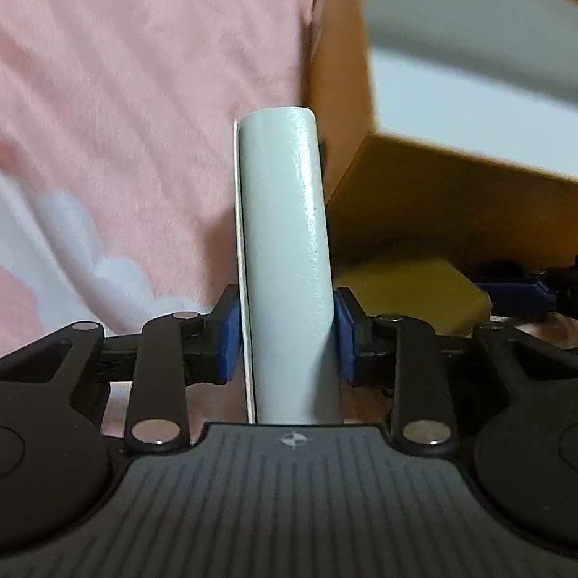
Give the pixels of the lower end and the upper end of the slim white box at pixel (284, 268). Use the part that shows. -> (296, 428) and (273, 107)
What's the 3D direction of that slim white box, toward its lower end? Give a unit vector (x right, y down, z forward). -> (0.07, 0.99, -0.15)
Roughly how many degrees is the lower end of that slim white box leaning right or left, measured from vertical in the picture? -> Right by 4°.
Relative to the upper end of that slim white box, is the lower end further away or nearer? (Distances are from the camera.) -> Nearer.
